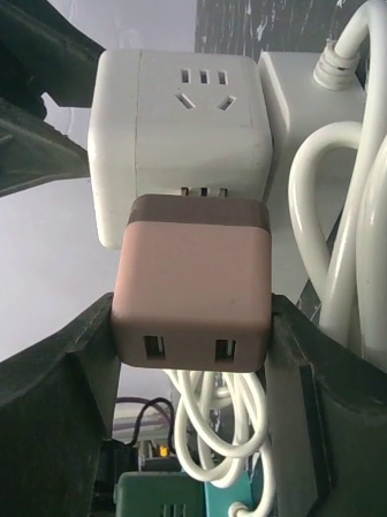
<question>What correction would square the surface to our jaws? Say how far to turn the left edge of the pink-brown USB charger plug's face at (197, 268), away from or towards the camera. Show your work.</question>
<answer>Normal (right, down, forward): x=-0.01, y=-0.57, z=-0.82
Line between the fingertips: x=1.00, y=-0.01, z=-0.04
Result: Turn it away from the camera by 2°</answer>
